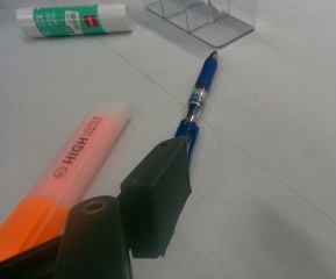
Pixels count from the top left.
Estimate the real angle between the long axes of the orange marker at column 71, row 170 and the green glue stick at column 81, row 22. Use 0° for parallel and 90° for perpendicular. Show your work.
Ends: lower column 8, row 262; upper column 118, row 98
Axis, upper to lower (right, down, forward): (-0.31, 0.78, -0.55)
Other ends: right column 132, row 20; left column 19, row 24
Other axis, left to right: (0.98, -0.11, -0.15)
Result: 72°.
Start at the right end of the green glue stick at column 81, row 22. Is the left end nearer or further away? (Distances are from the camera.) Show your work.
Ends: left column 19, row 24; right column 132, row 20
Axis, right to left (right, down, forward): (-0.98, 0.11, 0.15)
Result: Further away.
